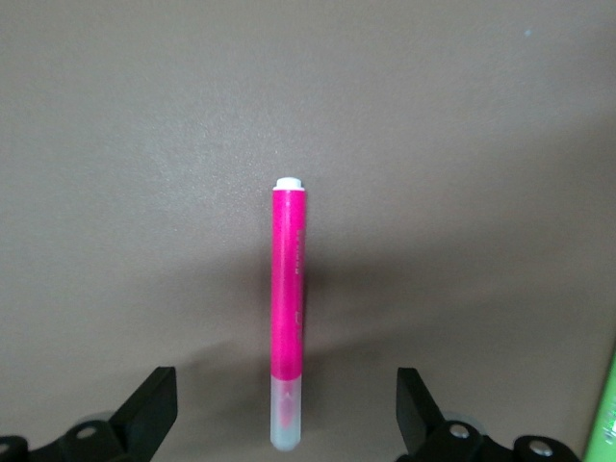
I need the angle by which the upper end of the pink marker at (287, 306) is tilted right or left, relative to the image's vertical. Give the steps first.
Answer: Ends: upper (290, 178); lower (284, 450)
Result: Right by 1°
